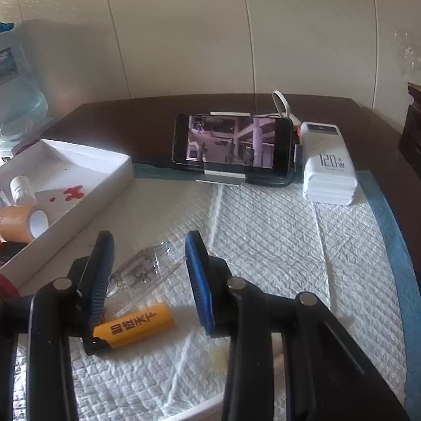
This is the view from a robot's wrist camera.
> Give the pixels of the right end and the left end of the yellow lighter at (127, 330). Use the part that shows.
(171, 312) and (82, 345)
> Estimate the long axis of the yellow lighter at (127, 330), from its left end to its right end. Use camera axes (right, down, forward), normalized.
[0.84, -0.39, 0.39]
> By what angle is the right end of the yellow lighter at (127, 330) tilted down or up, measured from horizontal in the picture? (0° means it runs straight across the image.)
up by 20°
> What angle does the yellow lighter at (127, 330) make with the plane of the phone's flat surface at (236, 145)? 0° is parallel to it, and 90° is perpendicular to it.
43°
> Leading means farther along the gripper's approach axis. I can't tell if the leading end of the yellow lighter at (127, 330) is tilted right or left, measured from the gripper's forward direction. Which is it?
right
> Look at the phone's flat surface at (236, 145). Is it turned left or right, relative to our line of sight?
left
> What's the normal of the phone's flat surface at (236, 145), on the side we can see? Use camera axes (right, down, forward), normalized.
[-0.31, 0.14, -0.94]
